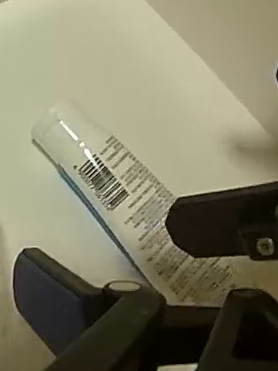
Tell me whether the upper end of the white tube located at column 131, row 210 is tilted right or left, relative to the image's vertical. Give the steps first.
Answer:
Ends: upper column 51, row 107; lower column 205, row 315
Result: Left.
